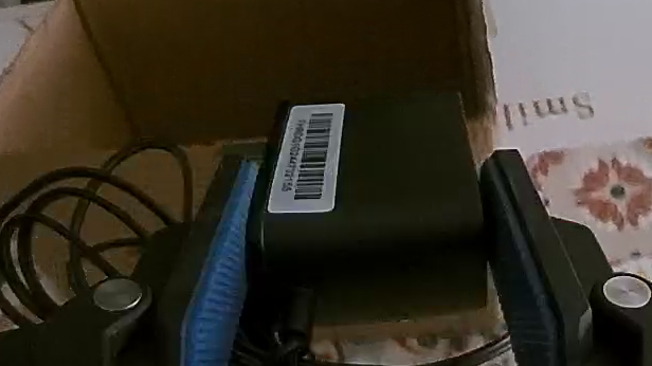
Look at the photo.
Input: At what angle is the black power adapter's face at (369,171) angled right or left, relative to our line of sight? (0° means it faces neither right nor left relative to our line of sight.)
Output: Left by 3 degrees
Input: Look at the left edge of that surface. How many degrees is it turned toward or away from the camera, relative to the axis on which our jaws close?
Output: Away by 3 degrees
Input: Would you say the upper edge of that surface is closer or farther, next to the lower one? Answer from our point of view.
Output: Farther
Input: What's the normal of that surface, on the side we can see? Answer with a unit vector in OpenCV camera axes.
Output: (-0.08, -0.72, -0.68)
